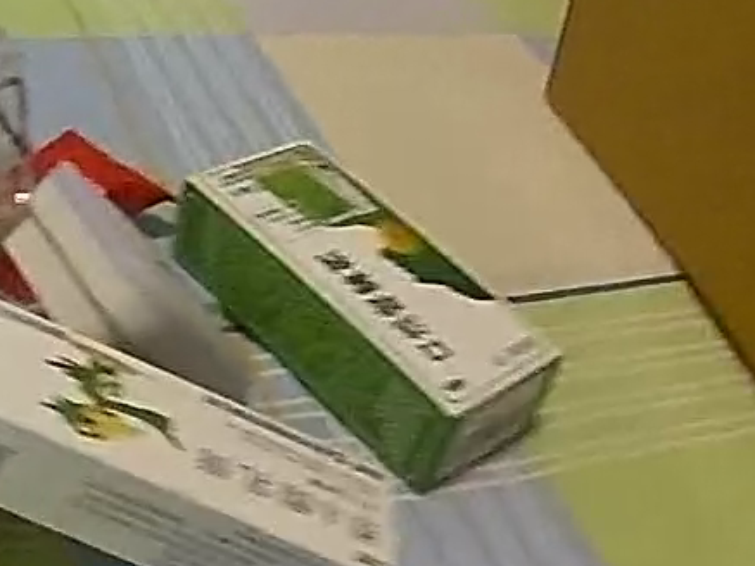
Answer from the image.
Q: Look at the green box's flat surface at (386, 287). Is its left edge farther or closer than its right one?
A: Closer.
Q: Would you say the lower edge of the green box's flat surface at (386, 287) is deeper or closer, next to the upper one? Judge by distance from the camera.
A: Closer.
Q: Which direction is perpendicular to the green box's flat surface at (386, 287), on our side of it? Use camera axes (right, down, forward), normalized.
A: x=0.29, y=-0.76, z=-0.58
